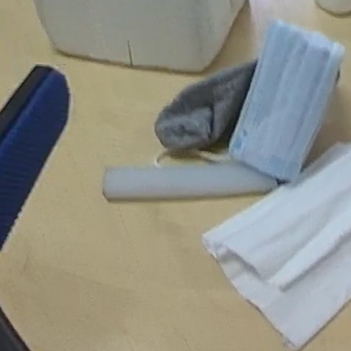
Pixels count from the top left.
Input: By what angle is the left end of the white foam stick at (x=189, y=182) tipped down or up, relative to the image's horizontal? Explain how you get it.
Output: Ends: left (x=102, y=182); right (x=277, y=176)
Result: 2° down
